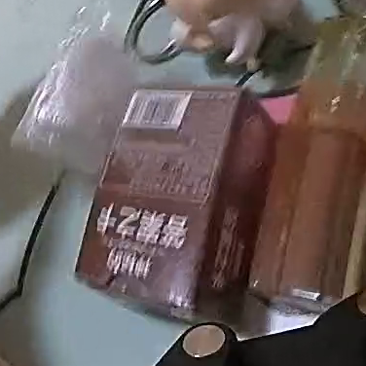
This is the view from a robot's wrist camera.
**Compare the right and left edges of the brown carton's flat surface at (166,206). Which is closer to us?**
right

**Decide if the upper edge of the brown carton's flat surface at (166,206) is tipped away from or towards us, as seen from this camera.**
away

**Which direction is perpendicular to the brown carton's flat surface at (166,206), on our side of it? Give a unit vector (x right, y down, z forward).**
[-0.53, -0.40, -0.74]

